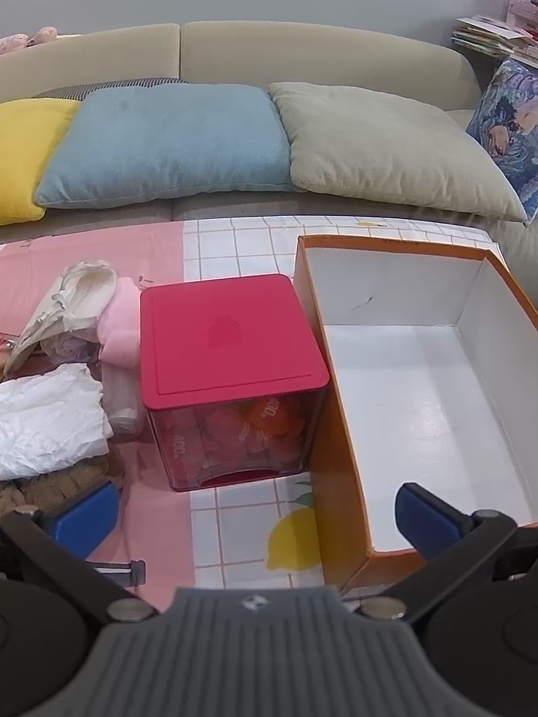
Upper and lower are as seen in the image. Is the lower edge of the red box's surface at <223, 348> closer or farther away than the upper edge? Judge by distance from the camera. Closer
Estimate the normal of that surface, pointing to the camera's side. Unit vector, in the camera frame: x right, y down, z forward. x=0.07, y=-0.66, z=-0.75
